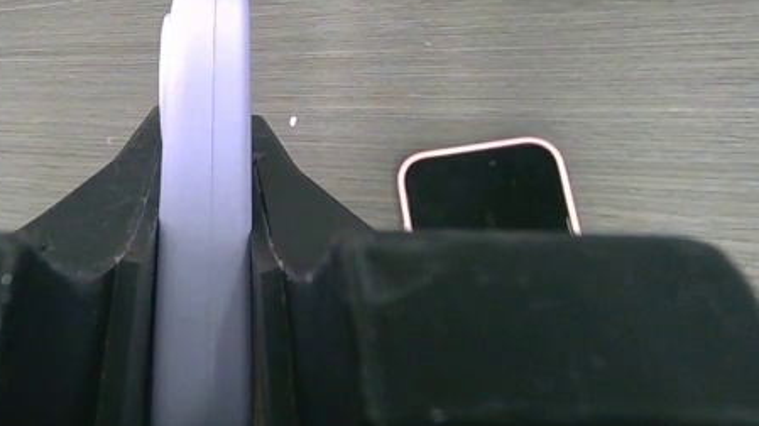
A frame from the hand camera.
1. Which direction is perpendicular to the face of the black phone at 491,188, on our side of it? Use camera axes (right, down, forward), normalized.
[-0.14, -0.02, -0.99]
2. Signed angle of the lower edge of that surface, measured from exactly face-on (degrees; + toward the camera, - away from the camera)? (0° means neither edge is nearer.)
3
